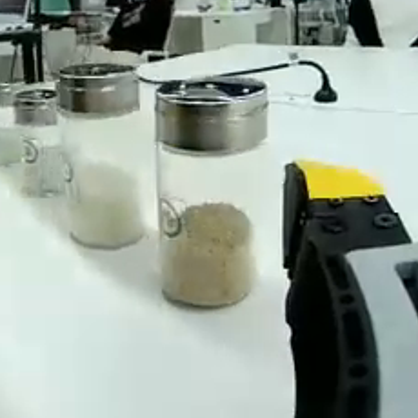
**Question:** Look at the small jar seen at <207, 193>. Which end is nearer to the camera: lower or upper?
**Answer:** Upper

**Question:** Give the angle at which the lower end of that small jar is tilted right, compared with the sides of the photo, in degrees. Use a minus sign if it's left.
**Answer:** -1

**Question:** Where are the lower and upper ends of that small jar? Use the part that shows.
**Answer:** <203, 306> and <206, 79>

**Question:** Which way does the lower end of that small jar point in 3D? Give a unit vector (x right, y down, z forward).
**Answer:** (0.00, 0.85, 0.52)

